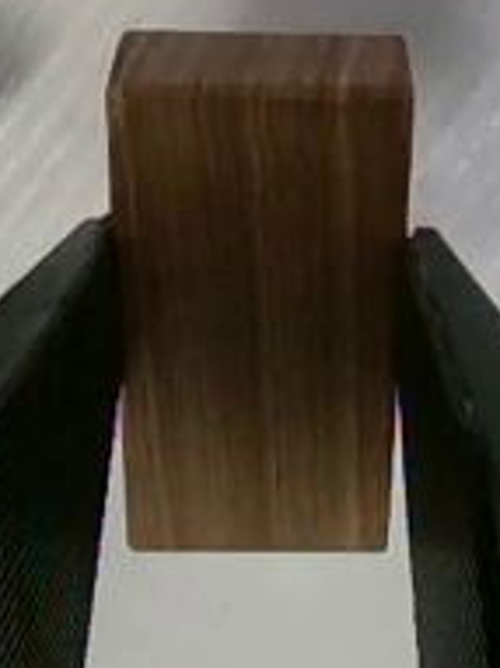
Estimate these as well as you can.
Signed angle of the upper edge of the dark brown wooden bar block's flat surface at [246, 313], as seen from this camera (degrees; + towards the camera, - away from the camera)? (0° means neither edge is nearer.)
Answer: 34
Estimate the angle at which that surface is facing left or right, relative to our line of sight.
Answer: 4° left
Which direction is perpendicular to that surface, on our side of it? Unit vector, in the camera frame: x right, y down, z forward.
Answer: [-0.05, 0.56, -0.82]
